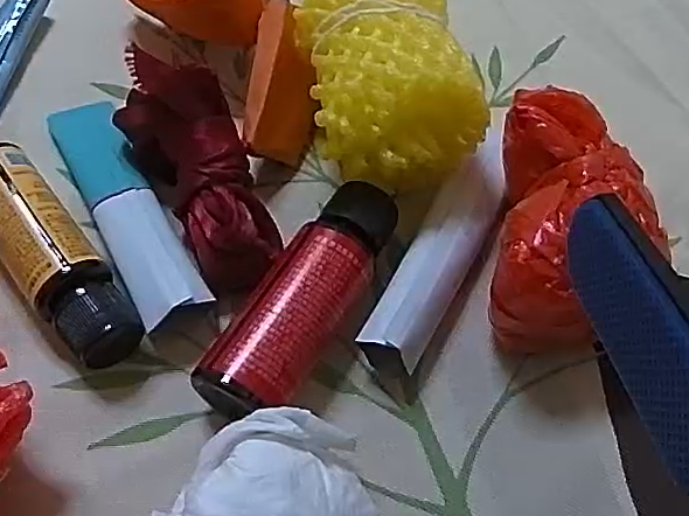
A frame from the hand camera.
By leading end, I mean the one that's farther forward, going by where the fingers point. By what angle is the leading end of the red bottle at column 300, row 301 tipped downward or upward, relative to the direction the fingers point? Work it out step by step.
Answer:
Ends: upper column 379, row 188; lower column 218, row 411
Axis, lower to upper (right, down, forward): x=0.48, y=-0.72, z=0.51
Fingers: x=-0.10, y=-0.57, z=0.81
Result: 22 degrees up
